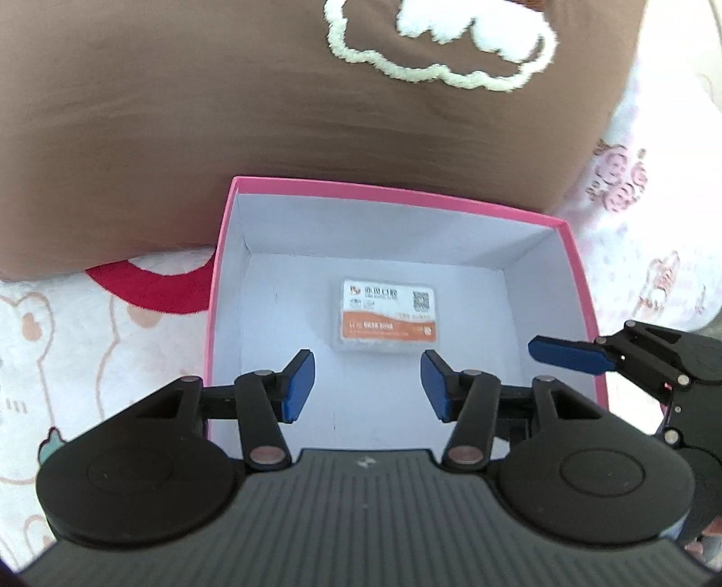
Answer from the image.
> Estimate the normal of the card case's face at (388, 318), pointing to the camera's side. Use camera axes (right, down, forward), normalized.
[0.23, -0.30, -0.93]
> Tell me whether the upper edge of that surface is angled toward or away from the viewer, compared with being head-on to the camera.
Away from the viewer
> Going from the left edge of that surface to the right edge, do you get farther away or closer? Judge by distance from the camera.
Farther away
